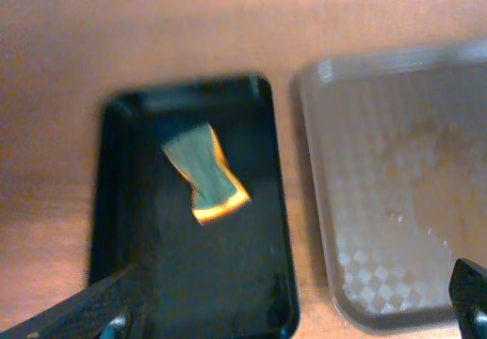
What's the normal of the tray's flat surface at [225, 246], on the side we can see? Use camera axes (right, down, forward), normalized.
(-0.20, -0.32, -0.93)
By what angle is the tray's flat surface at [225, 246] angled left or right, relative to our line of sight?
15° left
